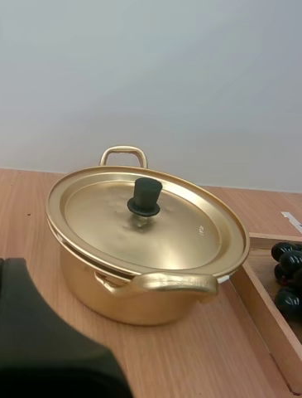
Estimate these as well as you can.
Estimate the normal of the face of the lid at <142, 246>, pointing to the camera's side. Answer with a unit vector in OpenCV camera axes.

[0.20, -0.85, -0.48]

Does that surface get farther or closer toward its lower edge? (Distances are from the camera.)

closer

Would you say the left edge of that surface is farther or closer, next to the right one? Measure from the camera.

closer

